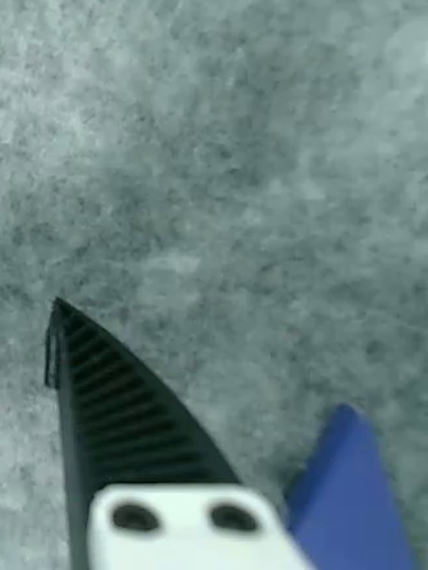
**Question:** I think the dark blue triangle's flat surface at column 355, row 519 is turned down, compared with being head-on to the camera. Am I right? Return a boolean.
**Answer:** true

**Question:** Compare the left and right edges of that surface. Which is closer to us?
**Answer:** left

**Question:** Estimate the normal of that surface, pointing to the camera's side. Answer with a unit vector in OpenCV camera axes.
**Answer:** [0.21, 0.14, -0.97]

